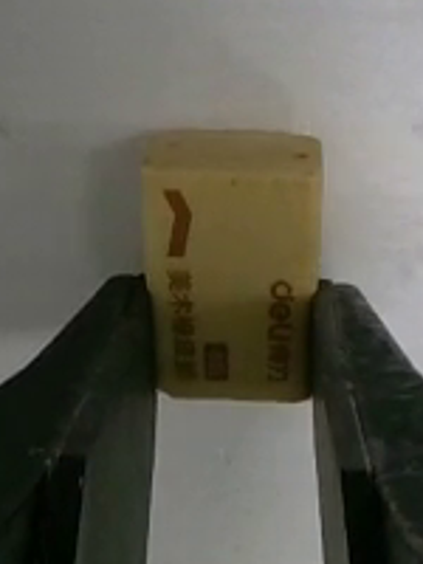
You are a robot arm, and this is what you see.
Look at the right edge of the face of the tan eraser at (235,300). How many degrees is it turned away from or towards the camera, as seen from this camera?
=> 5° towards the camera.
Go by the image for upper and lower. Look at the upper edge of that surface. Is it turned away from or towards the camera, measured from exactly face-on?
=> Towards the camera.
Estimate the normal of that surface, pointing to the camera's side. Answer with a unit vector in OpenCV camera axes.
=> x=-0.10, y=0.49, z=-0.87
